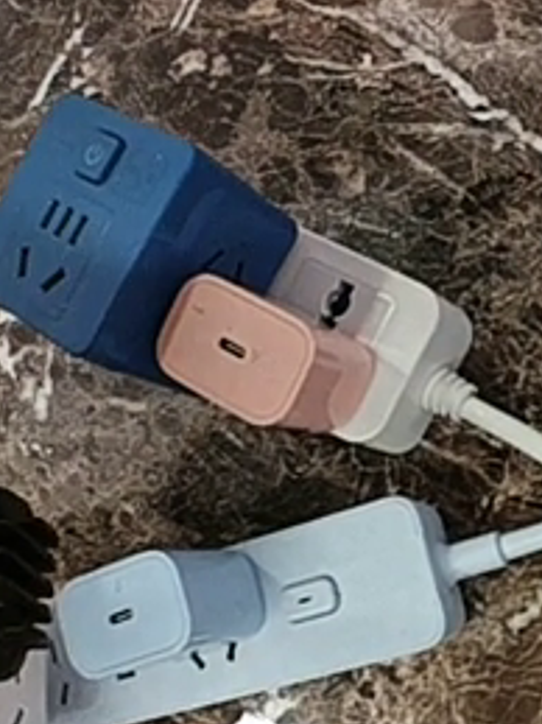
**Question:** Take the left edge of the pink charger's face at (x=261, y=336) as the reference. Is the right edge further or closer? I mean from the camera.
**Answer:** closer

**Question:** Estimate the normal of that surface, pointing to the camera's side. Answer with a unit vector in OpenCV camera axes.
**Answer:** (-0.44, -0.10, -0.89)

